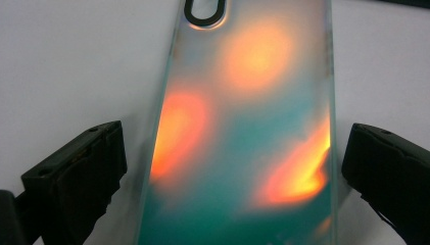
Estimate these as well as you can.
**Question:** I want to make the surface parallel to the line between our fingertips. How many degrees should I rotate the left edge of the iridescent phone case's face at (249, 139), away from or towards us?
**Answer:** turn it 3° towards us

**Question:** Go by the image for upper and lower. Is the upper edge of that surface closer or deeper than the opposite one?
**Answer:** deeper

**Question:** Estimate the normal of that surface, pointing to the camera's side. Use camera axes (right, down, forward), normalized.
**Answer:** [-0.04, -0.28, -0.96]

